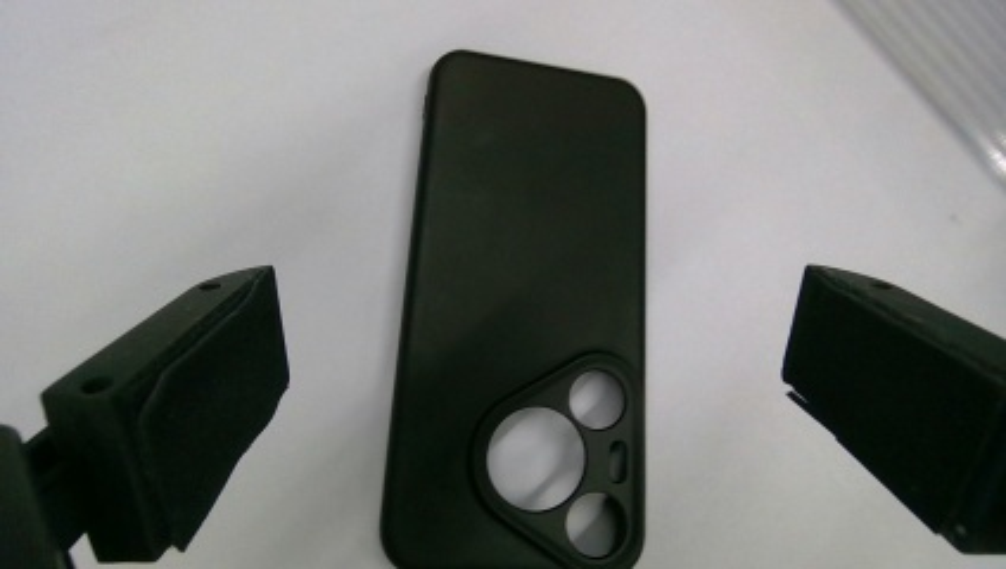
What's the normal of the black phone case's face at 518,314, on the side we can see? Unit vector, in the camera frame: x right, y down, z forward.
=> [0.19, -0.20, -0.96]
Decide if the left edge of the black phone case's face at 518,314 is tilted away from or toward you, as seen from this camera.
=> toward me
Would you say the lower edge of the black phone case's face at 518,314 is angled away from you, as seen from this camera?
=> no
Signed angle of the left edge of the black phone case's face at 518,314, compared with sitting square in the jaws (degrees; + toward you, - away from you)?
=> 11
